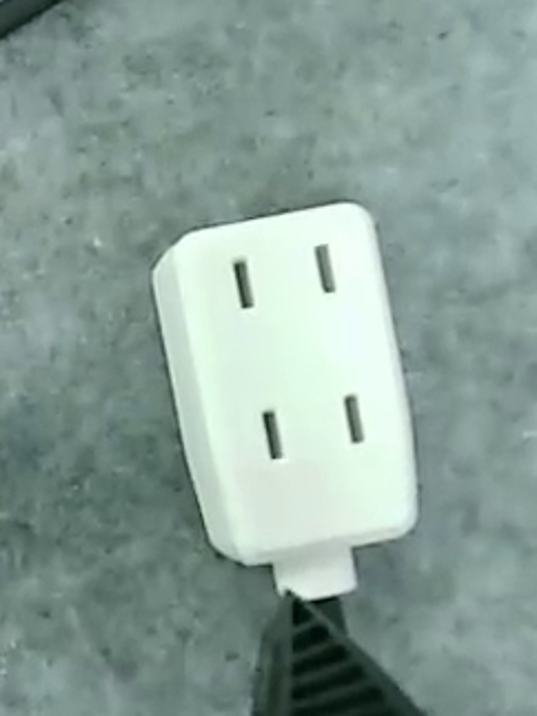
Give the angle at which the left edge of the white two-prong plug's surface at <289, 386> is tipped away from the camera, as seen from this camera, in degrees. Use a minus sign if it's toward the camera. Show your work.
Normal (right, down, forward): x=0.26, y=-0.09, z=-0.96
Result: -16

